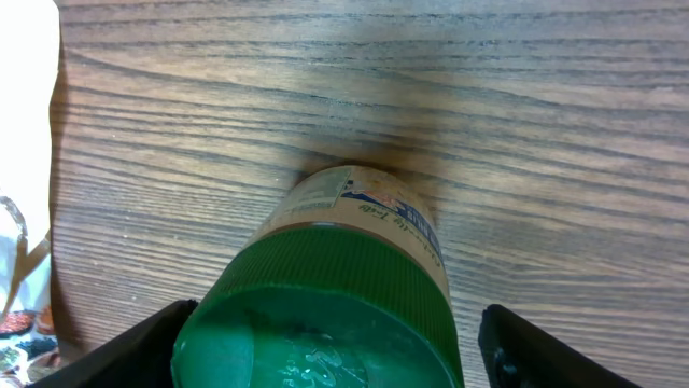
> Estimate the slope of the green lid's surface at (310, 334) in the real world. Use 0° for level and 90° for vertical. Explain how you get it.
Normal (right, down, forward): x=-0.10, y=0.29, z=-0.95
Up: x=-0.15, y=0.33, z=-0.93
Result: 4 degrees
